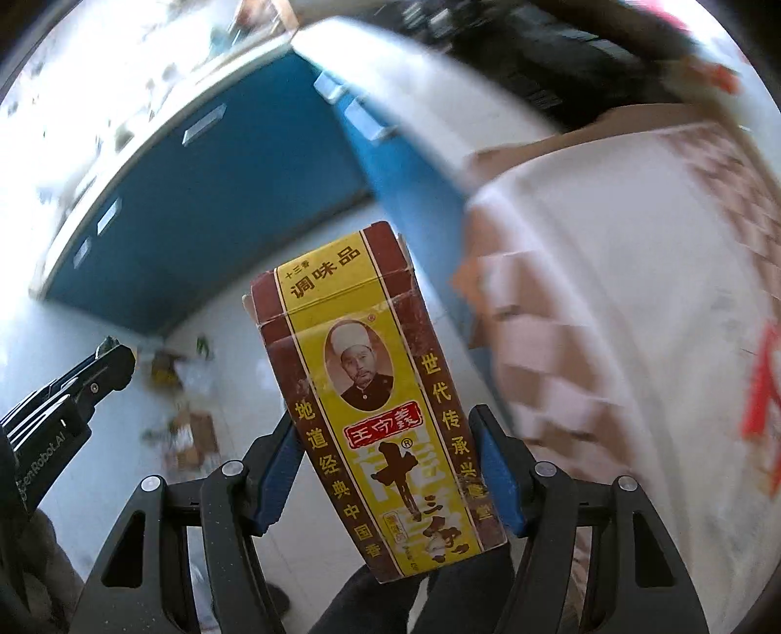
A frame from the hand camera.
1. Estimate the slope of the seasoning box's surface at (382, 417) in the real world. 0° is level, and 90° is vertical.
17 degrees
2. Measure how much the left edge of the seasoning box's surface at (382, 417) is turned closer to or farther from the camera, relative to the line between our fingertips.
Farther by 1 degree
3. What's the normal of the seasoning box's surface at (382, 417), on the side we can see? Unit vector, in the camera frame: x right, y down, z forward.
(-0.01, -0.12, -0.99)
